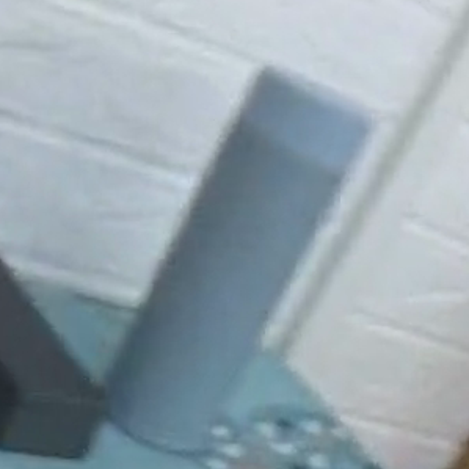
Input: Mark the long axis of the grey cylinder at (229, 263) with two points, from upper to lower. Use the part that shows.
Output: (313, 86) and (145, 441)
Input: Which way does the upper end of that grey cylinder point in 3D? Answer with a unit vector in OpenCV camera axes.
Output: (0.41, -0.89, -0.21)
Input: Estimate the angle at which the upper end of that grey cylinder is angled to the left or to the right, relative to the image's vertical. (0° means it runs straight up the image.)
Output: Right by 25 degrees
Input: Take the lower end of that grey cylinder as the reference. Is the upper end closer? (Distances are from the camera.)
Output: Yes
